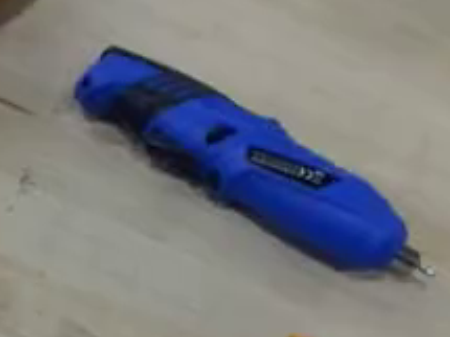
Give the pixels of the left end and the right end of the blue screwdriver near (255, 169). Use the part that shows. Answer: (87, 67) and (431, 276)
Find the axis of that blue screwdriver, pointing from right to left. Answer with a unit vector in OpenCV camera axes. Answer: x=-0.84, y=-0.53, z=0.14
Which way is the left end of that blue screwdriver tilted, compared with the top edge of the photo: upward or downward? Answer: Up
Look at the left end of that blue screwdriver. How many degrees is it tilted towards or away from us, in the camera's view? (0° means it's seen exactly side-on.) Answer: Away by 6 degrees
